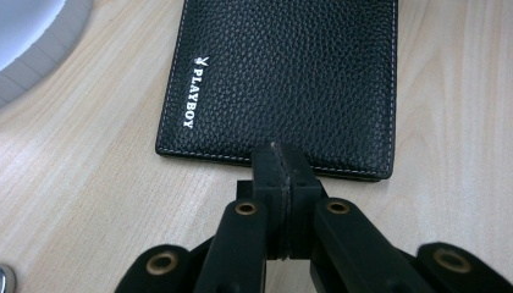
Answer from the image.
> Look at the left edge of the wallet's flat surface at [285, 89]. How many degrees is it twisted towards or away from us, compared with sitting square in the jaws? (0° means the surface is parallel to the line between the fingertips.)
4 degrees away from us
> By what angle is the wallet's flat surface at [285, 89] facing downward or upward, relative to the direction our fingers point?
33 degrees upward
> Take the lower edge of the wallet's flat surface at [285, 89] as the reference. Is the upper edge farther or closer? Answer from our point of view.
farther
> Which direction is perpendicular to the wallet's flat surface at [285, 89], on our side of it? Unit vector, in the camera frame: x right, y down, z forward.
x=-0.05, y=-0.26, z=-0.96
